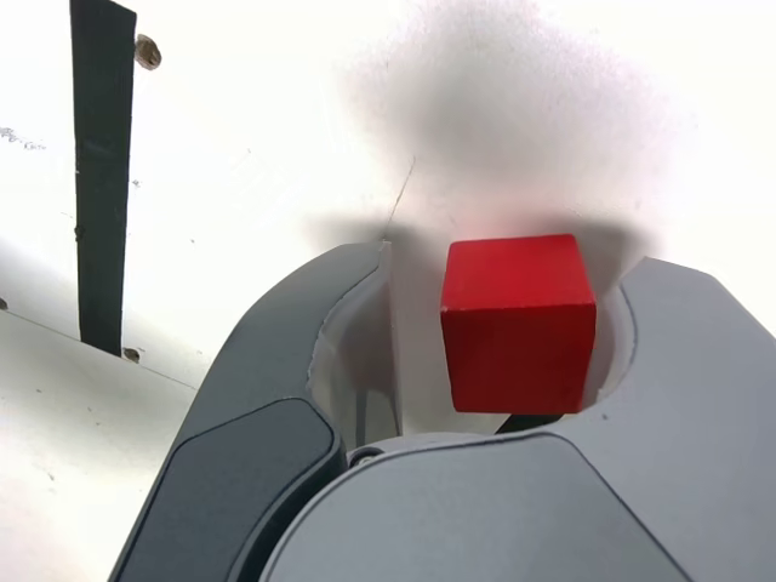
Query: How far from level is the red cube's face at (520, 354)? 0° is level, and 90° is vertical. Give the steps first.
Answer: Normal (right, down, forward): x=-0.16, y=0.50, z=-0.85
Up: x=-0.16, y=0.55, z=-0.82
Result: 3°
